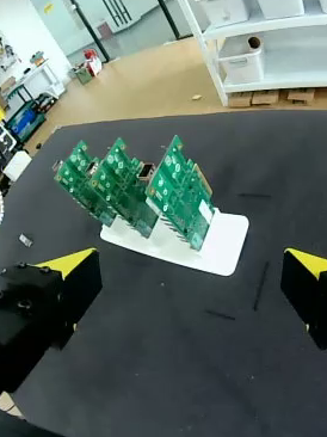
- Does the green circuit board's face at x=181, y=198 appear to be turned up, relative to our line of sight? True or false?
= false
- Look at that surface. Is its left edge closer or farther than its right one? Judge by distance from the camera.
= closer
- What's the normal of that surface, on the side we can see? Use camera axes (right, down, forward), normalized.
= [0.79, 0.16, -0.59]
